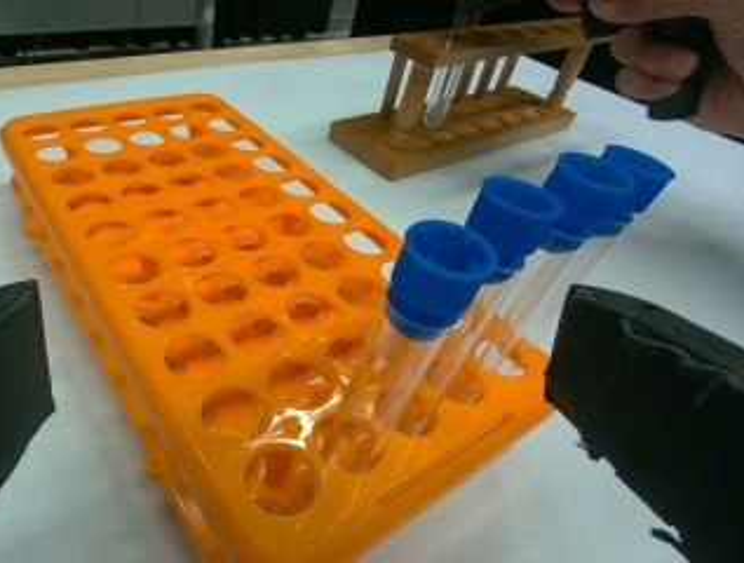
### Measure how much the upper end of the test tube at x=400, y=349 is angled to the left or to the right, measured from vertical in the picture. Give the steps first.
Ends: upper x=461, y=228; lower x=339, y=469
Result: 27 degrees to the right

